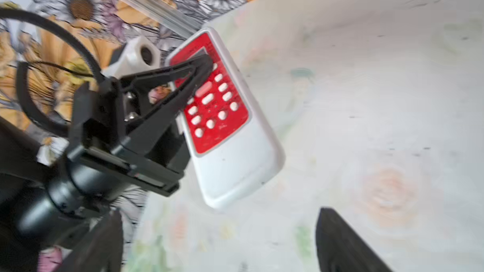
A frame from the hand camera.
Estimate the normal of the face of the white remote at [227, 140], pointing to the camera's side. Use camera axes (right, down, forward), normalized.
x=-0.47, y=-0.33, z=-0.82

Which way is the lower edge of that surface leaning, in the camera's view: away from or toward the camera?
Toward.

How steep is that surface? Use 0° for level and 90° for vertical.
19°.

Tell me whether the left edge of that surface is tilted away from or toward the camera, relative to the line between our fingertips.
Away.

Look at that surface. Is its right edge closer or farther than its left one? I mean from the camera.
Closer.

